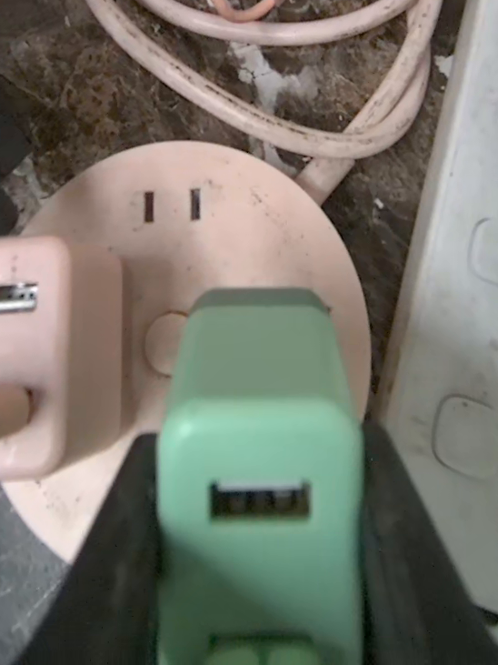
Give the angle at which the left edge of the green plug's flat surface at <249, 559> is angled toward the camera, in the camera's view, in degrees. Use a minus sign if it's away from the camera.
0
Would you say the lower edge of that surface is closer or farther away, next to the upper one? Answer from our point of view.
farther away
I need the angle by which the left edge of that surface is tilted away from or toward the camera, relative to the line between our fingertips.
1 degree toward
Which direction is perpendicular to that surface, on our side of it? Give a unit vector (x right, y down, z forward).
(0.00, 0.28, -0.96)
